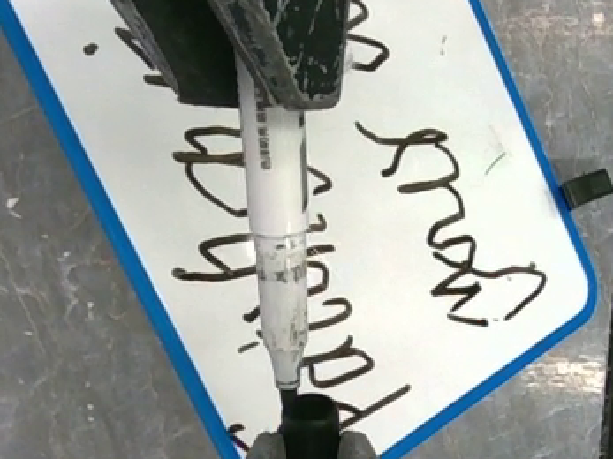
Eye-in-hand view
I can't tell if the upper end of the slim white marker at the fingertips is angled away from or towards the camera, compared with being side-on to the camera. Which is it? Towards the camera.
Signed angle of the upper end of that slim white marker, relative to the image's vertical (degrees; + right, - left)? -3
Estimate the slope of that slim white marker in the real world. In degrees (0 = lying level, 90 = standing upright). 14°.
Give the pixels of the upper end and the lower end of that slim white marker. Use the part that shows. (268, 59) and (288, 391)
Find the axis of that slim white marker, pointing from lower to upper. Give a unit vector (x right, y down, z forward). [-0.04, -0.96, -0.29]
